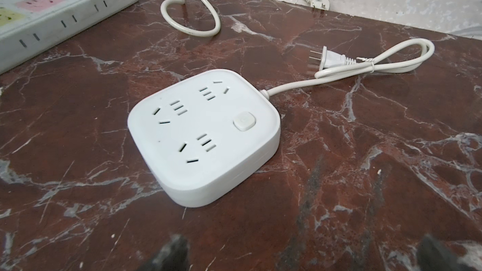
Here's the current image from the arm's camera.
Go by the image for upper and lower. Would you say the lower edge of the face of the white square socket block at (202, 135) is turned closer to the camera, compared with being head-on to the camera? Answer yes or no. Yes.
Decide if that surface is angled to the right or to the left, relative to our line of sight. Left.
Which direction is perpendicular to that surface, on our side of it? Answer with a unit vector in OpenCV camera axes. x=-0.09, y=-0.60, z=-0.79
